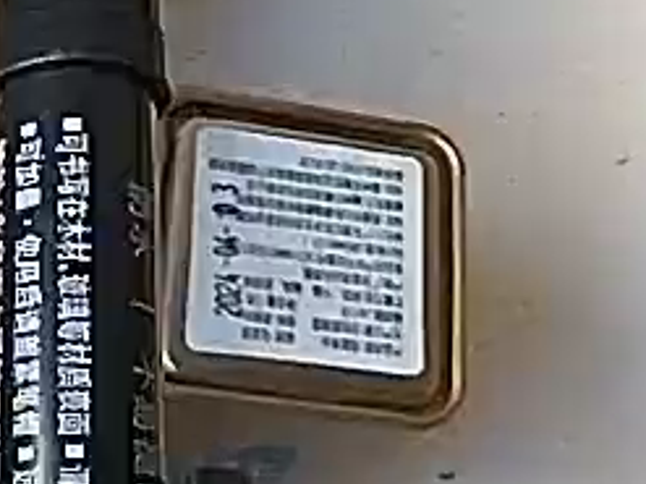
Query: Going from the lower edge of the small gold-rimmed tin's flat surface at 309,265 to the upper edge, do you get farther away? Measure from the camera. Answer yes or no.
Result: Yes
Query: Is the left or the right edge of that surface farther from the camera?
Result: Right
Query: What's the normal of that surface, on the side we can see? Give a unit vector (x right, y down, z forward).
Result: [0.27, -0.38, -0.89]
